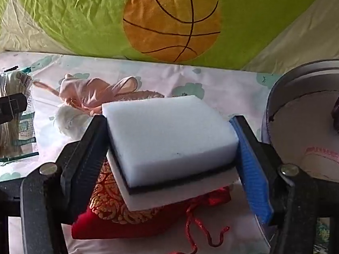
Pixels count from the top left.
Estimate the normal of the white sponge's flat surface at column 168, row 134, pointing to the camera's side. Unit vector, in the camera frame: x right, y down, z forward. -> x=0.06, y=-0.78, z=-0.62
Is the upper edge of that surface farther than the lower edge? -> yes
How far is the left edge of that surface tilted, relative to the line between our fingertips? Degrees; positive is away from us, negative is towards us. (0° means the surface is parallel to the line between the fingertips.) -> -3
